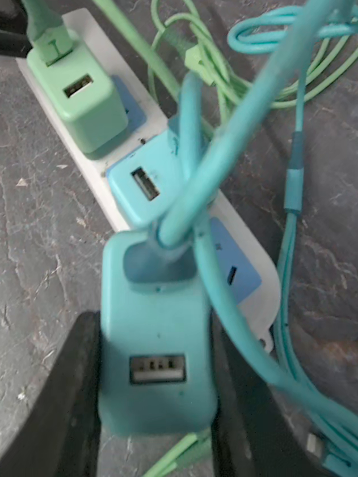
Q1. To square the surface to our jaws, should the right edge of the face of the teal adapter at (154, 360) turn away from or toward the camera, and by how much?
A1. turn it away from the camera by 1 deg

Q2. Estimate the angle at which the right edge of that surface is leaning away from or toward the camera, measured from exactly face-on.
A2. 0 deg

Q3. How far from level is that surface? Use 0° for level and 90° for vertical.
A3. 6 deg

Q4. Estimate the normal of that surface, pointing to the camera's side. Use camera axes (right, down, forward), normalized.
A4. (0.05, -0.06, -1.00)

